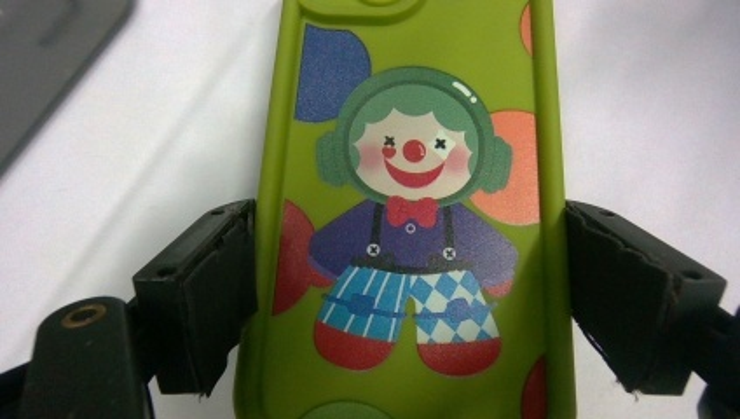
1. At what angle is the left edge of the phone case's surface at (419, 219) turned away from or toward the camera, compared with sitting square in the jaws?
Away by 2 degrees.
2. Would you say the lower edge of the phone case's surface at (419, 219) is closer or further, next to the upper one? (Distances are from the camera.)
Closer.
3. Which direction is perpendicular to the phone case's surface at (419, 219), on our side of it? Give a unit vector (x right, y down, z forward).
[-0.03, -0.21, -0.98]
